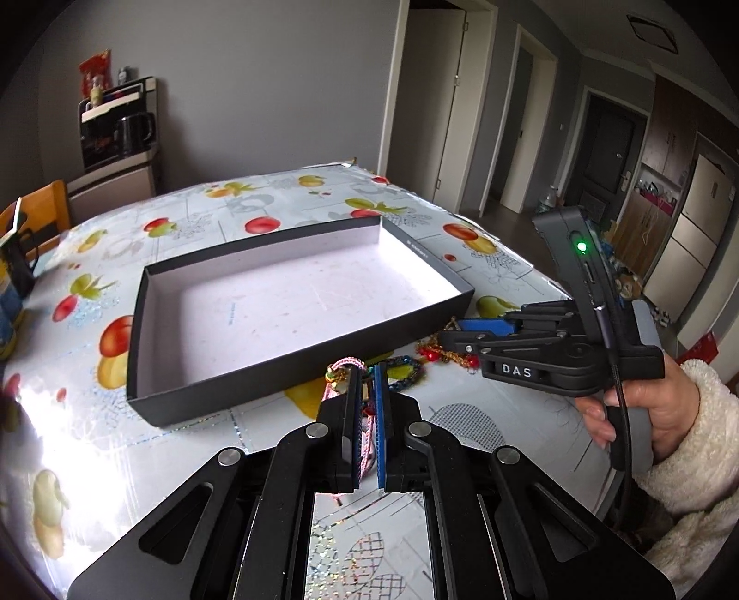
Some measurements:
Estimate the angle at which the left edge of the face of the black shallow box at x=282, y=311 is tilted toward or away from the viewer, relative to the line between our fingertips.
5 degrees toward
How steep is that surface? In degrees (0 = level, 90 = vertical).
1 degree
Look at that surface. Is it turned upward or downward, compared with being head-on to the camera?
up
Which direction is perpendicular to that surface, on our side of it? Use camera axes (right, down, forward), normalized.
x=0.11, y=-0.75, z=-0.65
